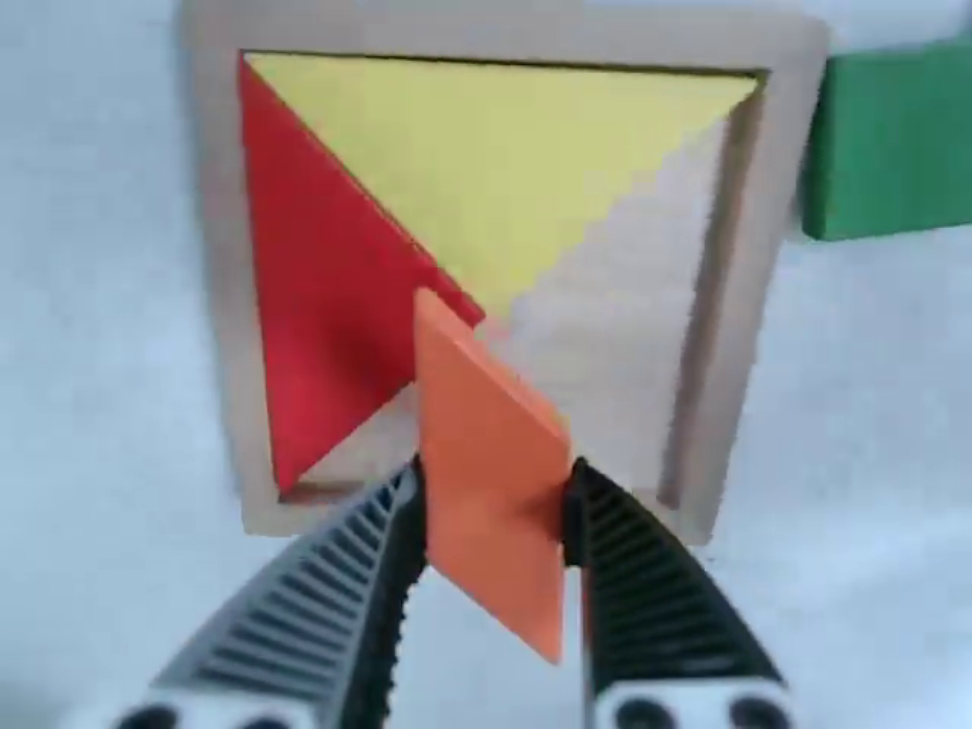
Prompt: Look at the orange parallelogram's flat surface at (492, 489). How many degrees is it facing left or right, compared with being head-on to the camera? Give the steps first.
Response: Normal (right, down, forward): x=-0.03, y=0.41, z=-0.91
Result: left by 2°

